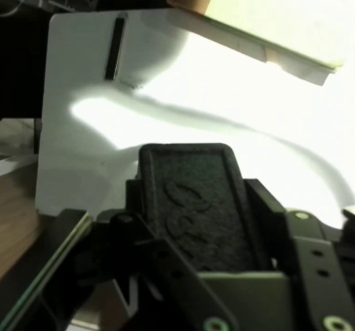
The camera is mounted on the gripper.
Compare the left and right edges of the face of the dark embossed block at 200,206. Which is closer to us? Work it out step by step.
Normal (right, down, forward): [0.14, -0.66, -0.74]
Result: Left.
